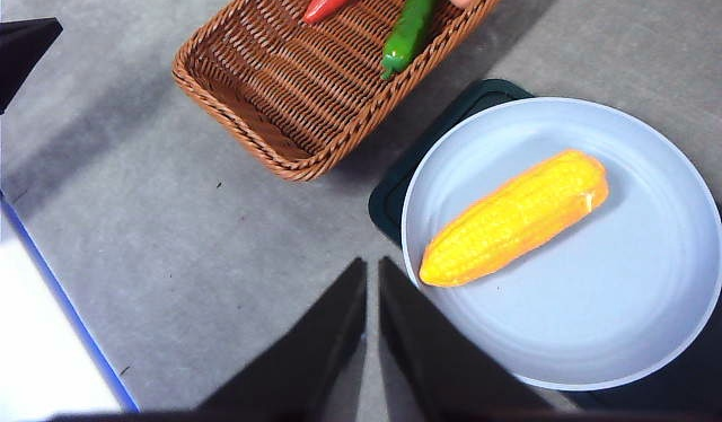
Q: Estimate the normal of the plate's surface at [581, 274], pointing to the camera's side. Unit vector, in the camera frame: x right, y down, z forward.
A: [-0.25, -0.36, -0.90]
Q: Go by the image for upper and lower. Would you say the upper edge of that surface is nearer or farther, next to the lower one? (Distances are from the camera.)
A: farther
